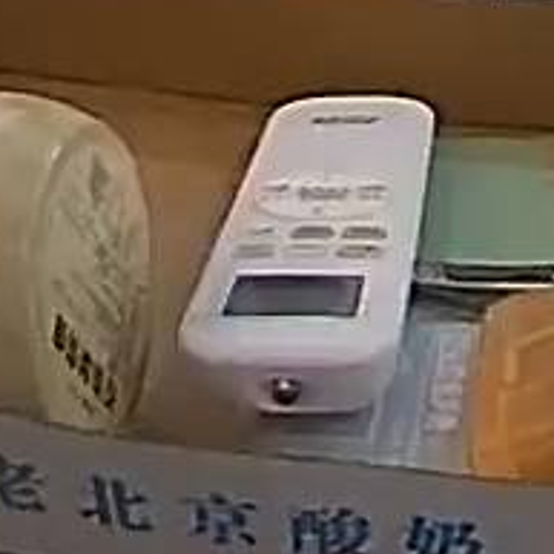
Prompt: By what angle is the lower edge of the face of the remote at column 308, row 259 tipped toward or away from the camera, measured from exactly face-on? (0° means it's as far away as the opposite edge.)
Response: Toward by 65 deg

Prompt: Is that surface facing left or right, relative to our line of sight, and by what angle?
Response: Left by 5 deg

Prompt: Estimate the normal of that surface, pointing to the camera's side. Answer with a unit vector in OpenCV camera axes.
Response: (-0.04, -0.91, -0.42)

